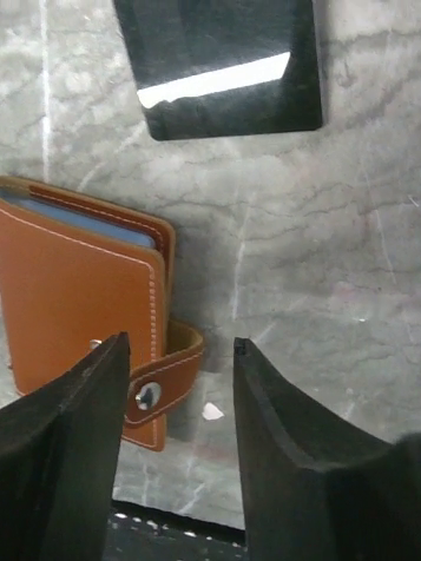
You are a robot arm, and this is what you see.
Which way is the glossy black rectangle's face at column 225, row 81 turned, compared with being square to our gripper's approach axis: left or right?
left
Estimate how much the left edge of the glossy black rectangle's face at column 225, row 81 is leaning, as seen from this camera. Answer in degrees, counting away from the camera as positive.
21
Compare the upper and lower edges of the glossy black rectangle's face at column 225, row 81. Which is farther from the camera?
lower
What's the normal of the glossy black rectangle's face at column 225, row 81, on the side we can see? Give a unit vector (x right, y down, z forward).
x=-0.36, y=0.58, z=-0.73
